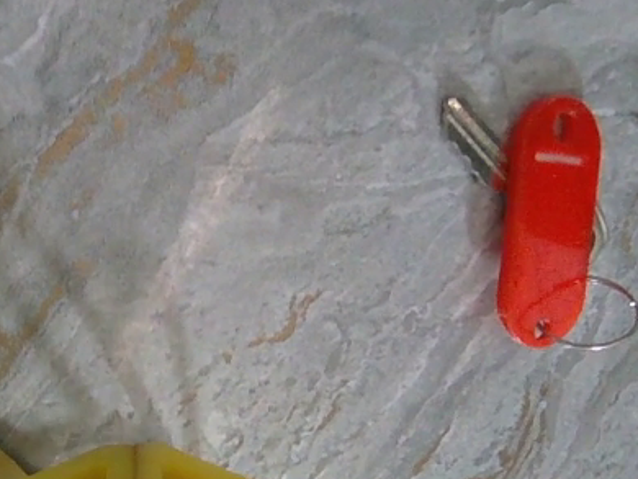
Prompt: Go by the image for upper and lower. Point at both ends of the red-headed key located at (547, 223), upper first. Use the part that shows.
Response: (557, 96) and (537, 346)

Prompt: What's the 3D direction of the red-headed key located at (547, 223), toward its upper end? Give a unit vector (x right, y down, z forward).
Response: (0.05, -1.00, -0.06)

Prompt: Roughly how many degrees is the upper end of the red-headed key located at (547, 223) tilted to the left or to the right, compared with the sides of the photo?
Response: 5° to the right.

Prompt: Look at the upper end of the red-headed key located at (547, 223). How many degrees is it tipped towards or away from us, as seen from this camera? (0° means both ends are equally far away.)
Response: 2° towards us.

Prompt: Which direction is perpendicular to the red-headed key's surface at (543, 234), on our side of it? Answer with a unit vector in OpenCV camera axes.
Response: (0.56, 0.09, -0.83)

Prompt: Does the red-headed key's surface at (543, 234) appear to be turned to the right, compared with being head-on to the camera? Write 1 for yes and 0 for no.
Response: 1

